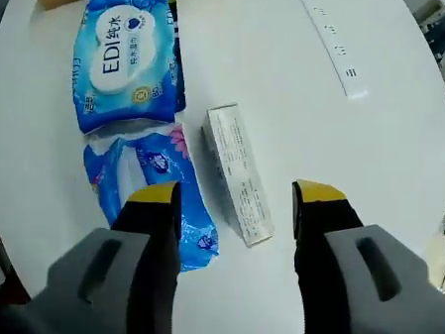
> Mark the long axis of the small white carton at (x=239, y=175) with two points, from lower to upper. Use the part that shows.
(x=261, y=243) and (x=218, y=106)
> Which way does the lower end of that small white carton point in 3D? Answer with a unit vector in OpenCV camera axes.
x=0.28, y=0.96, z=0.04
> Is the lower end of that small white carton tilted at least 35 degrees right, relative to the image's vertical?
nope
